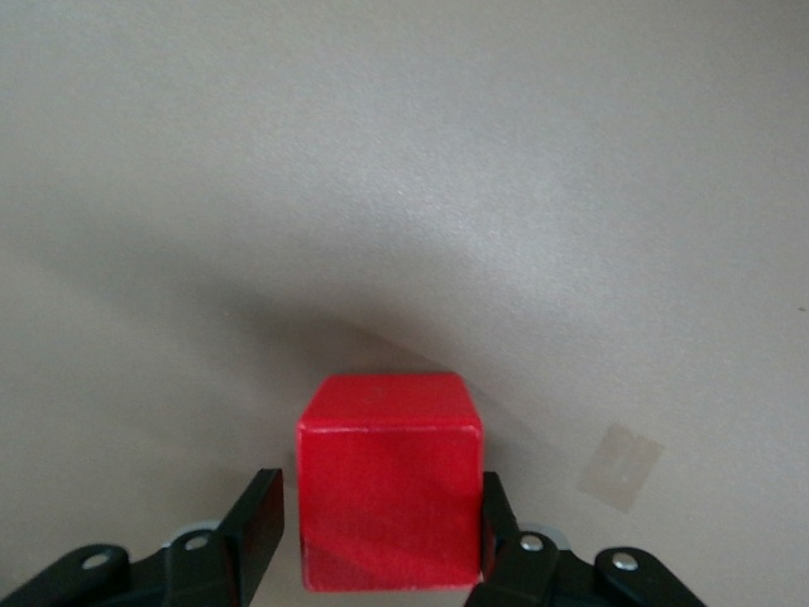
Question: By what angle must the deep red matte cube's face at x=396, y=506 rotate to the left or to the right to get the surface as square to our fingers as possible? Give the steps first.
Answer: Normal (right, down, forward): x=0.04, y=0.09, z=-1.00
Fingers: x=0.01, y=-0.08, z=1.00
Result: turn it left by 3 deg

